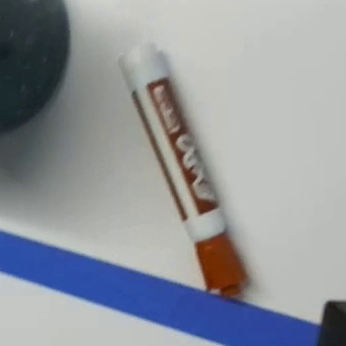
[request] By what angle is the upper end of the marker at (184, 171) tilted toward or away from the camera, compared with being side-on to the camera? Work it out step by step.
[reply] Ends: upper (134, 47); lower (235, 296)
Axis, lower to upper (right, down, forward): [-0.37, -0.93, 0.06]
Result: 3 deg away
